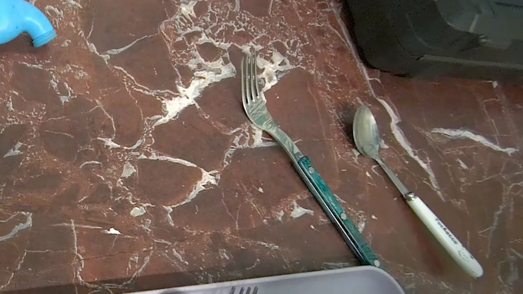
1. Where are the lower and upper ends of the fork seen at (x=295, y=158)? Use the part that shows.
(x=376, y=267) and (x=228, y=66)
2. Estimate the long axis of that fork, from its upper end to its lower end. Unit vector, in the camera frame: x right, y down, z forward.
x=0.55, y=0.83, z=0.12
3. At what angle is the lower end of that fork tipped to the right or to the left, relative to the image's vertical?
right by 36 deg
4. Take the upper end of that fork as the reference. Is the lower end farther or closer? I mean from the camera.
farther
